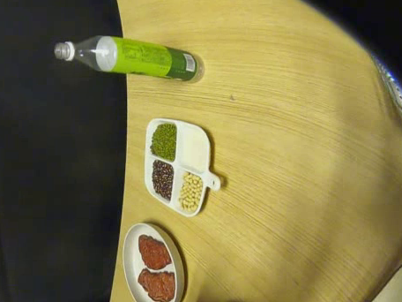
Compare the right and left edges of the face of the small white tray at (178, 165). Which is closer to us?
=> Right
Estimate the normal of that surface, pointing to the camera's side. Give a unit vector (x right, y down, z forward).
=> [-0.71, 0.05, -0.70]
